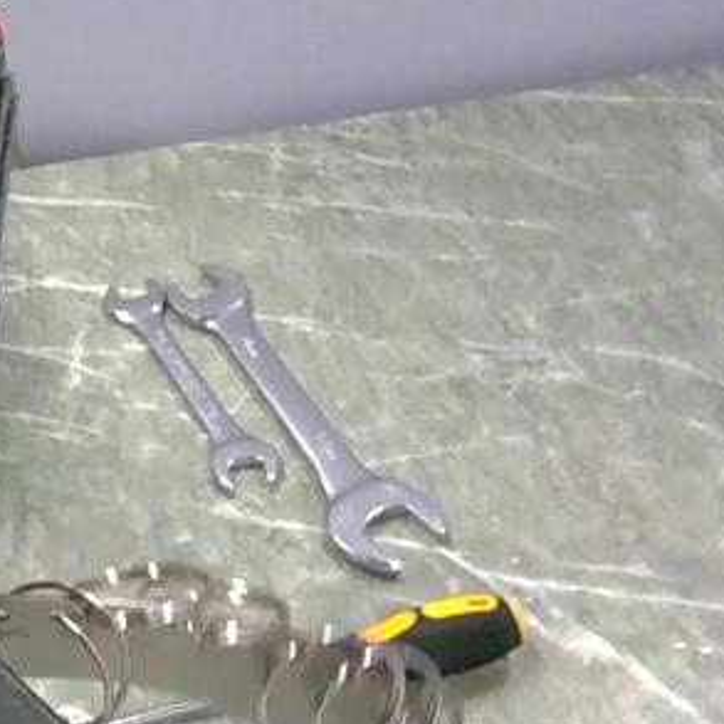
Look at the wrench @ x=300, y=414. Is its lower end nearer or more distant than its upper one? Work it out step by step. Ends: lower x=409, y=566; upper x=194, y=268
Axis, upper to lower (right, down, forward): (0.49, 0.62, -0.61)
Result: nearer
